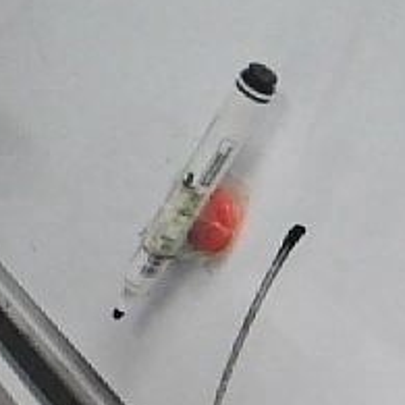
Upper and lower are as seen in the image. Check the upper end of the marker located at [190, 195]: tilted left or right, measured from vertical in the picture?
right
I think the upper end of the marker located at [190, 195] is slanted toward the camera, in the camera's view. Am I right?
yes
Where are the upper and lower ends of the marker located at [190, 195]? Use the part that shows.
[267, 67] and [116, 319]
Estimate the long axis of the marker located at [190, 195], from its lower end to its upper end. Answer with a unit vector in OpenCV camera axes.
(0.45, -0.73, -0.51)
